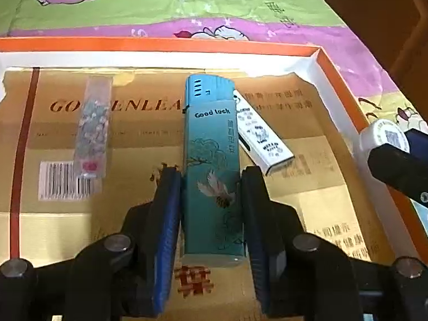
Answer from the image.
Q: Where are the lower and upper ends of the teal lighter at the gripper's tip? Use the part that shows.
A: (x=212, y=266) and (x=210, y=73)
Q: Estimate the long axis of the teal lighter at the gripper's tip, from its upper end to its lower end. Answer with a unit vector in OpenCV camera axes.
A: x=0.01, y=0.90, z=-0.44
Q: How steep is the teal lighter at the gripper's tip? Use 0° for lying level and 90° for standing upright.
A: 9 deg.
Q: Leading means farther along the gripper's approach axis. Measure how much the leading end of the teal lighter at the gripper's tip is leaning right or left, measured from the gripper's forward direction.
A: 1 deg left.
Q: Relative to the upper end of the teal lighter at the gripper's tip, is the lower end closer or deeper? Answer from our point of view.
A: Closer.
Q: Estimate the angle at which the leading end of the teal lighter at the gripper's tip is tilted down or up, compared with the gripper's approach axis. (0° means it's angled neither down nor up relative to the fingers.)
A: 37 deg up.
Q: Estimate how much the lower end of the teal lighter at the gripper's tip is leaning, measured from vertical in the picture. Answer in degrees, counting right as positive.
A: 1
